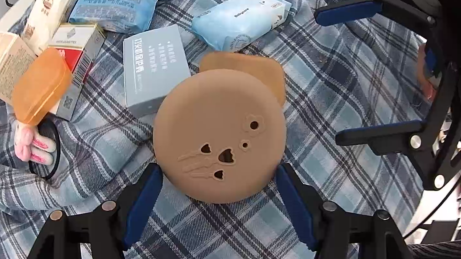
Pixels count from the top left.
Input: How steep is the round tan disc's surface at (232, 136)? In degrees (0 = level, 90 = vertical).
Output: 19 deg.
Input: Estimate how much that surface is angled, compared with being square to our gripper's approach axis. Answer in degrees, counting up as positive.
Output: 13
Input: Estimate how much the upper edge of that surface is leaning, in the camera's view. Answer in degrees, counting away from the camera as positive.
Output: -9
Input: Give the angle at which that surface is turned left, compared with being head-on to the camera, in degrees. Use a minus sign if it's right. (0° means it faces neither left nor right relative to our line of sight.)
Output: -6
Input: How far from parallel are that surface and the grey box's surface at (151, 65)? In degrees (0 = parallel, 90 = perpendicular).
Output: 21 deg.
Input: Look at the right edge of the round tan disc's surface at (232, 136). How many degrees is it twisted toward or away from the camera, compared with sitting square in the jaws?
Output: Away from the camera by 2 deg.
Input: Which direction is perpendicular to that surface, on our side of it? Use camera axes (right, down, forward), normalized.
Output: x=0.10, y=0.12, z=-0.99
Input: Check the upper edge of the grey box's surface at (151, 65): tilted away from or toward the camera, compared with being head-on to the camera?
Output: Away from the camera.
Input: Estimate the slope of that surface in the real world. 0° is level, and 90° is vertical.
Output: 2 deg.
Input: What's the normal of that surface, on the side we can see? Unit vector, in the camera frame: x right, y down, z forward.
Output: x=0.07, y=-0.24, z=-0.97
